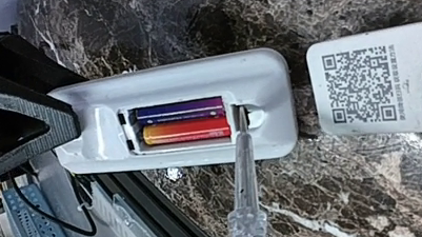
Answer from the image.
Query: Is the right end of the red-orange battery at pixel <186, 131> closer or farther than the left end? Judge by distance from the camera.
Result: Closer.
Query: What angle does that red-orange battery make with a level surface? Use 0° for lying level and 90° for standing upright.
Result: 34°.
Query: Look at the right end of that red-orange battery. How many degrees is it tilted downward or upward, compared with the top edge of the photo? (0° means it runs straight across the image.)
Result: 8° upward.
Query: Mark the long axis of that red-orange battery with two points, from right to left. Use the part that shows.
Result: <229, 125> and <143, 137>
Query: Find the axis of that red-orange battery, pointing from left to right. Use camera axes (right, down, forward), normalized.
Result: [0.95, -0.14, -0.29]
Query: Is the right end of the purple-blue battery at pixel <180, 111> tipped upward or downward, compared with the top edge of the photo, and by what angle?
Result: 7° upward.
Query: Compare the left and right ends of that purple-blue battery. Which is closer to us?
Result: The right end.
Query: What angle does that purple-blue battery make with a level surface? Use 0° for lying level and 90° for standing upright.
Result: 32°.
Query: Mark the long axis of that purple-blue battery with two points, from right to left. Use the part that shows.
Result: <224, 105> and <137, 117>
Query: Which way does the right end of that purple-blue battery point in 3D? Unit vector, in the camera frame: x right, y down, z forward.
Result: [0.94, -0.11, -0.31]
